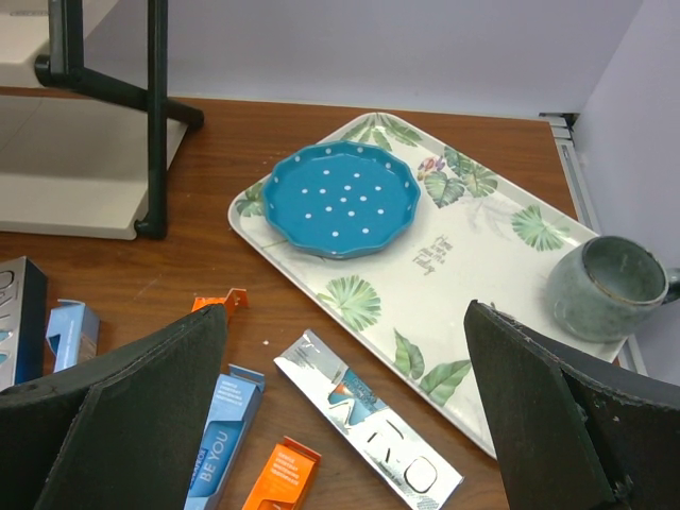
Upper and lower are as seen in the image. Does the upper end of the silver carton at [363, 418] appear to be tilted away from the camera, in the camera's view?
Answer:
Yes.
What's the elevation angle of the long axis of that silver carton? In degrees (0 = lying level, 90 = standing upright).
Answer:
1 deg.
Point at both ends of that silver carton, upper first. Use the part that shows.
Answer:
[291, 342] and [445, 504]
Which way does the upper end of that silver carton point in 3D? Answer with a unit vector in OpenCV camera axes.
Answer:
(-0.69, -0.59, 0.42)
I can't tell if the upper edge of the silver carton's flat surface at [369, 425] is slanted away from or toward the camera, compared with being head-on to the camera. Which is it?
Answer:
Away from the camera.
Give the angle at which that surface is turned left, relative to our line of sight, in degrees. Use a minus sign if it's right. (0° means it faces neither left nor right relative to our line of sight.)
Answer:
-3
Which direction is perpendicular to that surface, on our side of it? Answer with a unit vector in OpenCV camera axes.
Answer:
(0.00, -0.57, -0.82)
